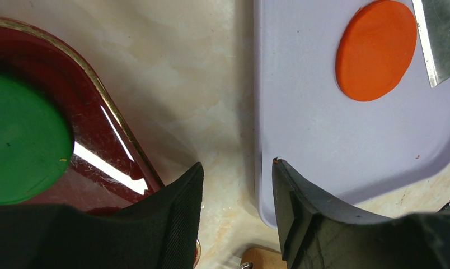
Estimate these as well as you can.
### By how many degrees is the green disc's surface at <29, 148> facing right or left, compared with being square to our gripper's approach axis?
22 degrees right

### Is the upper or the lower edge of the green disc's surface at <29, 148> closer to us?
the upper edge

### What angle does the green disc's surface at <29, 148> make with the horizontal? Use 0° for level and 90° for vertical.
0 degrees

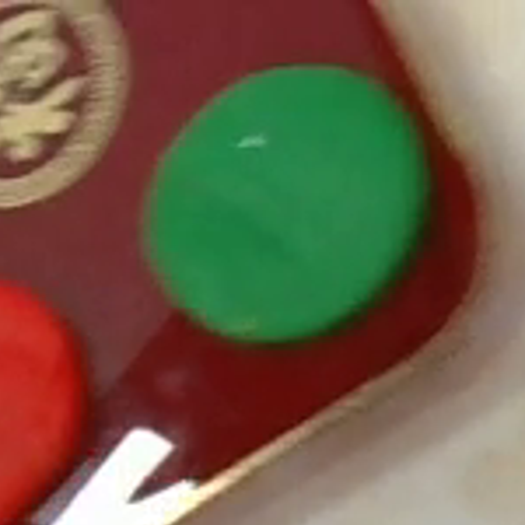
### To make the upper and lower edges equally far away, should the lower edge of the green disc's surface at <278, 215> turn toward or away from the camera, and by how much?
turn it 23 degrees away from the camera

